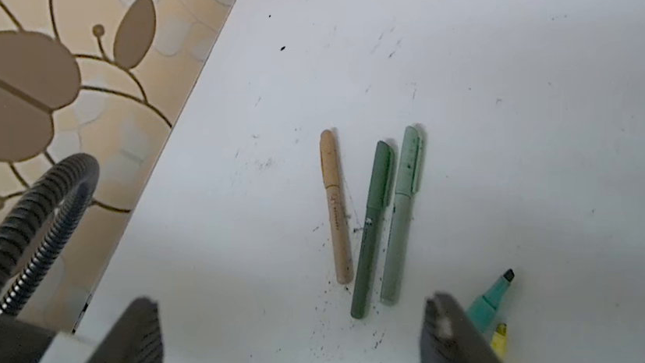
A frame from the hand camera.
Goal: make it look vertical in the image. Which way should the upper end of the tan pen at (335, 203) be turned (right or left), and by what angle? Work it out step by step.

Ends: upper (325, 130); lower (346, 283)
Result: turn it 8° right

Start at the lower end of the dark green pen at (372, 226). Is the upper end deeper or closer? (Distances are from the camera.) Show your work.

Ends: upper (386, 141); lower (356, 318)
Axis, lower to upper (right, down, forward): x=0.23, y=-0.94, z=0.23
Result: deeper

